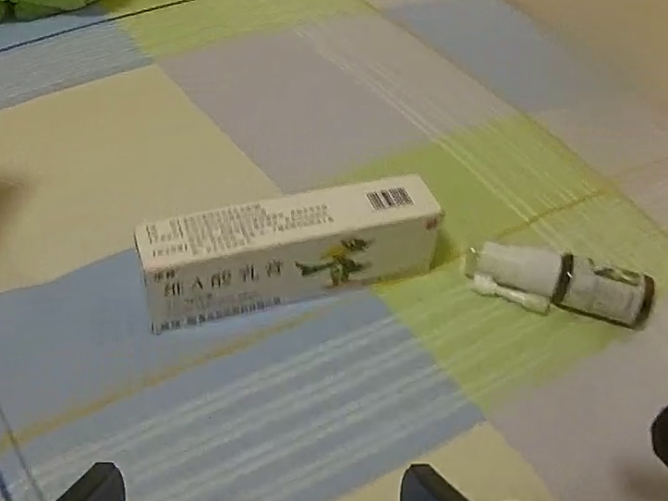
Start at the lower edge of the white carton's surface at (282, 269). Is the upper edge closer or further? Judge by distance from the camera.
Closer
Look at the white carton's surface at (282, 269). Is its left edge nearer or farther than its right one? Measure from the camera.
Nearer
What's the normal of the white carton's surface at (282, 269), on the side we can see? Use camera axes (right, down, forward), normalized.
[0.37, 0.67, -0.64]
